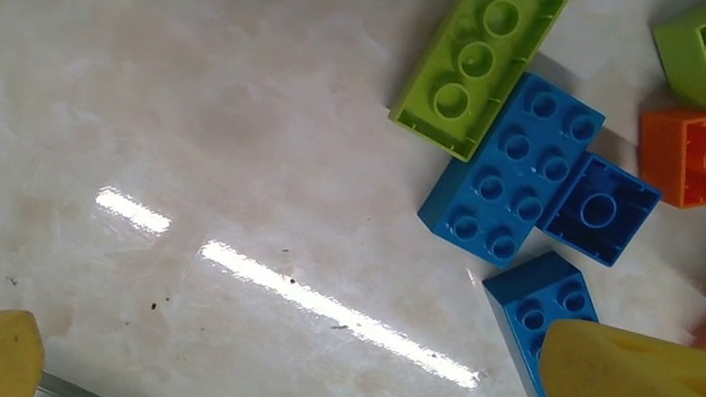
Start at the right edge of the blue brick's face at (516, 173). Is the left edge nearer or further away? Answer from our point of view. Nearer
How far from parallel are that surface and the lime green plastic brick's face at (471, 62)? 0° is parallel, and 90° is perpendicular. 1 deg
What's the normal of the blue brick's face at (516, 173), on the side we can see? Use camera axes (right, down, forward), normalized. (0.13, 0.27, -0.95)
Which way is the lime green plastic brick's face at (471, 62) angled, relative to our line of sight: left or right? Right
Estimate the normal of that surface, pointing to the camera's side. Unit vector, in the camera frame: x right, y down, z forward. (0.13, 0.29, -0.95)
